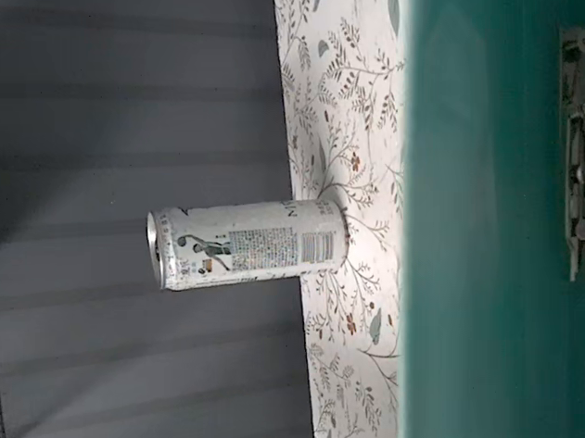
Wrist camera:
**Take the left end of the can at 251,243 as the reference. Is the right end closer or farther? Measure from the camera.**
farther

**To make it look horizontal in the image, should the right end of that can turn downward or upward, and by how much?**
turn it 5 degrees down

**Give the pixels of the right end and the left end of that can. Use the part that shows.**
346,236 and 149,251

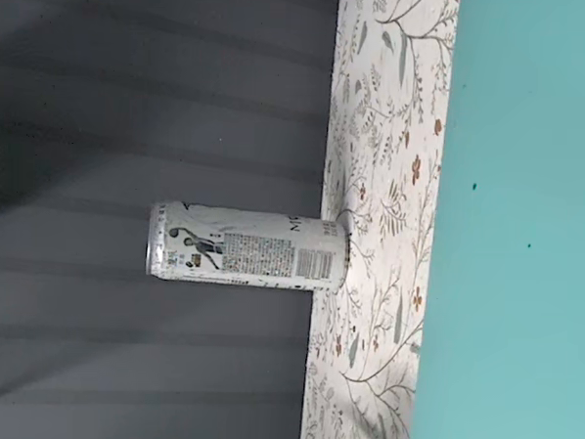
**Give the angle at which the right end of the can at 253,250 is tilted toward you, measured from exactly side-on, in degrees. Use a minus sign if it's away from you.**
-7

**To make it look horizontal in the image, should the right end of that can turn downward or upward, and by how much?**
turn it 7 degrees up

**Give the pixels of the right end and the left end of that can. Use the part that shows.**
347,263 and 148,237

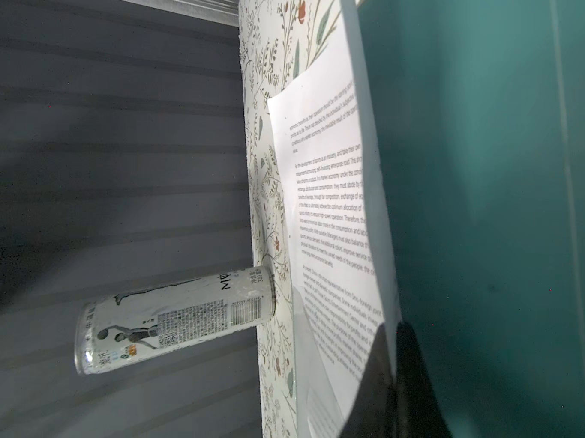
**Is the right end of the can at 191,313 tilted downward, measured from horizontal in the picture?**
no

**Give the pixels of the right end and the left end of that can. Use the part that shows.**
275,292 and 75,341

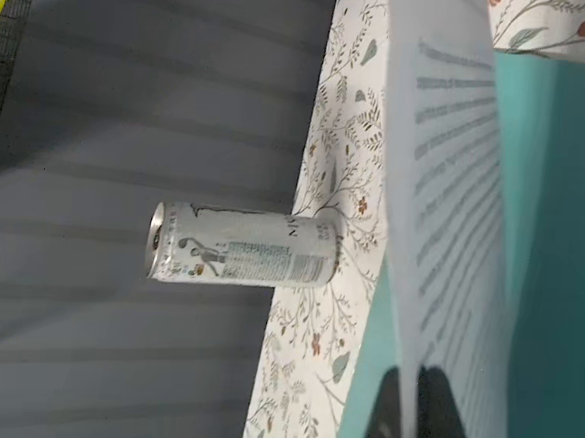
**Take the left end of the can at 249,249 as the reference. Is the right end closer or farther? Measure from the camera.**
farther

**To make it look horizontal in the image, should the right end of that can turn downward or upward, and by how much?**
turn it 6 degrees up

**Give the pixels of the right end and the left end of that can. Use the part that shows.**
343,259 and 147,238

